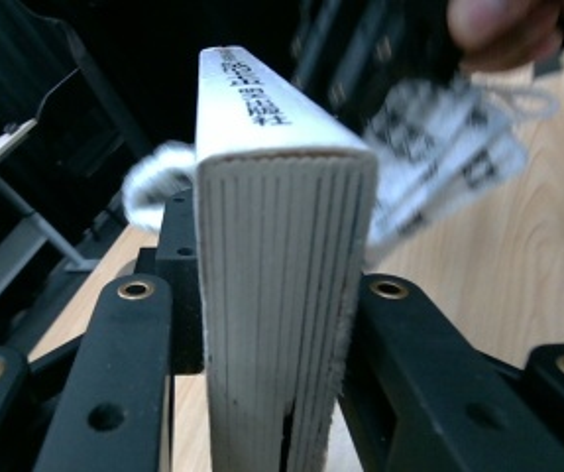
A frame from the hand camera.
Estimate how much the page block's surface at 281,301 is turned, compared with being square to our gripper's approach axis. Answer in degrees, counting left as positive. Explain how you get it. Normal (right, down, forward): x=0.12, y=0.46, z=-0.88
Fingers: x=-0.16, y=-0.30, z=0.94
Result: 2
